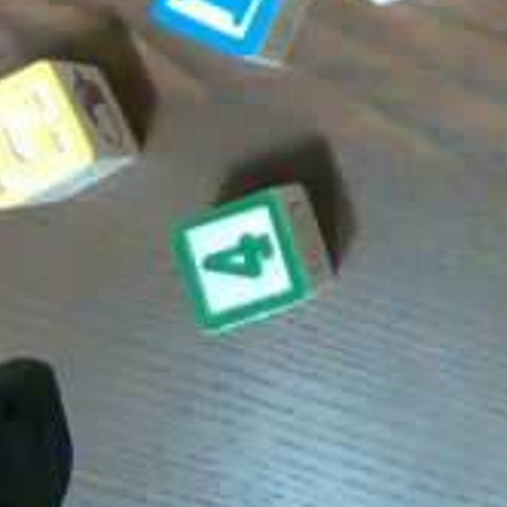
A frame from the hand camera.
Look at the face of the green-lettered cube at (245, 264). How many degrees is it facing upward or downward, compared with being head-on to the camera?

Down by 7 degrees

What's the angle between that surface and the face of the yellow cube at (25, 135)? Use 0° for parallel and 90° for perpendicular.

1 degree

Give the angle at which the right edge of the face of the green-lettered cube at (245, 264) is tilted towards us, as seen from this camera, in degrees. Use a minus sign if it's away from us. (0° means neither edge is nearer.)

18

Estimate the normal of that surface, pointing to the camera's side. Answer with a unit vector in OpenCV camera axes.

[-0.30, 0.11, -0.95]

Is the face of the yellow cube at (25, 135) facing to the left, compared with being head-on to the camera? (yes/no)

Yes

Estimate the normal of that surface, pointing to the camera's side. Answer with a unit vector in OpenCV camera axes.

[-0.28, 0.11, -0.95]

